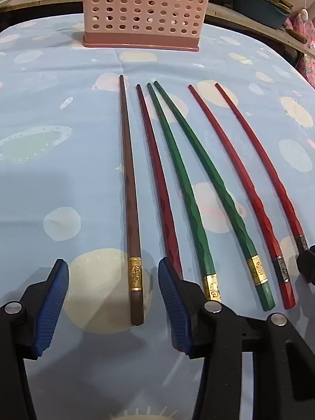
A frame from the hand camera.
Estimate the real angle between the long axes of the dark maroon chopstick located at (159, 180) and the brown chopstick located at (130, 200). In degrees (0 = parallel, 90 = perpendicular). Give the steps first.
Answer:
Ends: upper (138, 85); lower (175, 276)
Axis, lower to upper (right, down, forward): x=-0.14, y=-0.89, z=0.43
Other ends: upper (120, 76); lower (137, 325)
Other axis, lower to upper: x=-0.11, y=-0.89, z=0.44
Result: 2 degrees.
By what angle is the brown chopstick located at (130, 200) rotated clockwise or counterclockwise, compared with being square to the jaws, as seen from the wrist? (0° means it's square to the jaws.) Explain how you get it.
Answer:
Ends: upper (120, 76); lower (137, 325)
Axis, lower to upper (right, down, forward): x=-0.11, y=-0.89, z=0.44
Fingers: x=-0.20, y=-0.30, z=0.93
Result: 1 degree CCW.
